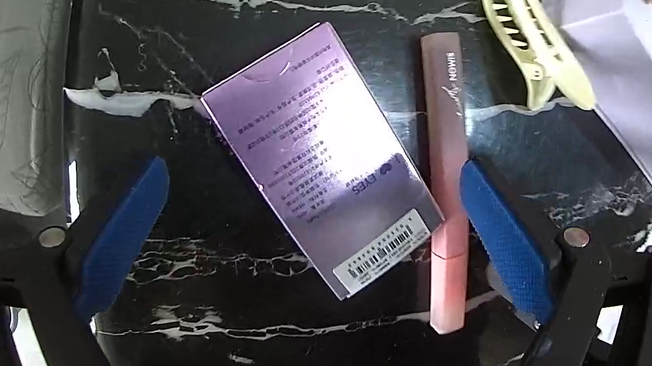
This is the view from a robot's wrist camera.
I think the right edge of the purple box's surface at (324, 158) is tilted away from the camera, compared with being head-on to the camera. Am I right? yes
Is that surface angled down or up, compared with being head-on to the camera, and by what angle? down by 8 degrees
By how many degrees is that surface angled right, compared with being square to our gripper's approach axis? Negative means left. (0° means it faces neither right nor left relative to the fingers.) 12
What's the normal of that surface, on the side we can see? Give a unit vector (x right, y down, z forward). x=0.25, y=0.20, z=-0.95
